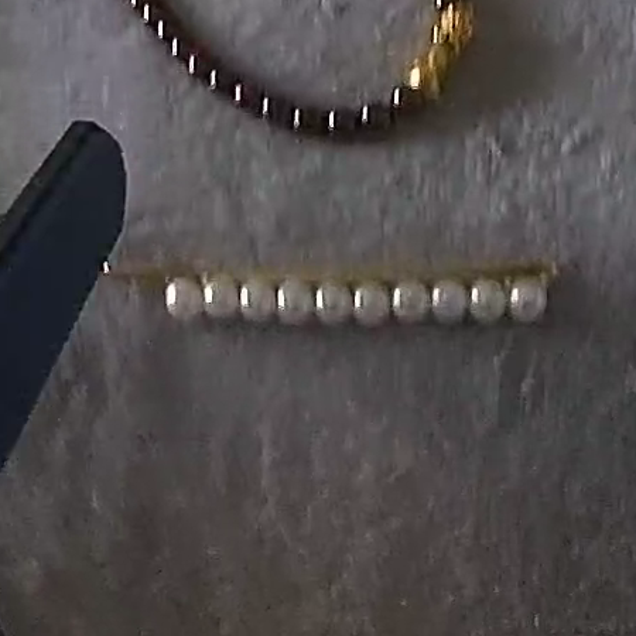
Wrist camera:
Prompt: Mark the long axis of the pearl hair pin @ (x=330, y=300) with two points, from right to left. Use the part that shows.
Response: (x=557, y=294) and (x=104, y=288)

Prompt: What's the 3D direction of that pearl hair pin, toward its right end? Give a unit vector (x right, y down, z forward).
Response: (0.98, 0.01, -0.19)

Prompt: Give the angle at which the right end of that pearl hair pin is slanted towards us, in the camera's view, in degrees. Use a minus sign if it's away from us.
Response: 11

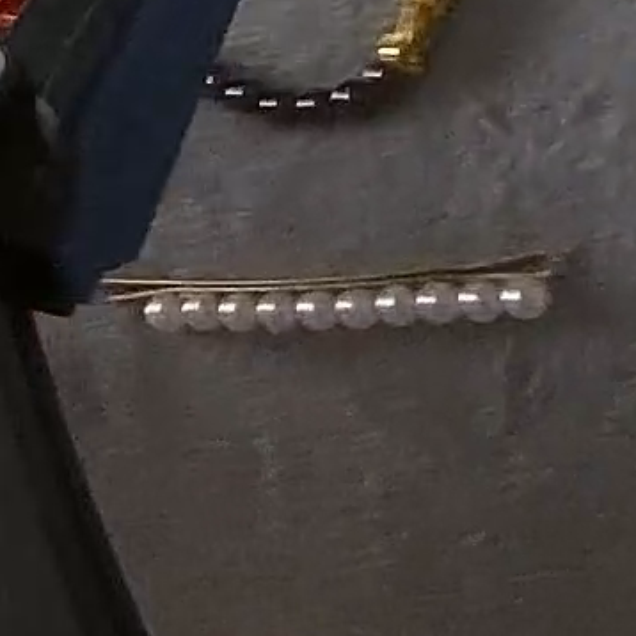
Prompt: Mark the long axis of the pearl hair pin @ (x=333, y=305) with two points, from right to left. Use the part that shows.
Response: (x=559, y=285) and (x=106, y=306)

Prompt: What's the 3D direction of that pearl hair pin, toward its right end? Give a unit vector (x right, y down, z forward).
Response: (0.94, -0.07, -0.34)

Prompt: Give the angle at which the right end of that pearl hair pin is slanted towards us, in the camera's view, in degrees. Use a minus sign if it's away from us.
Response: 20

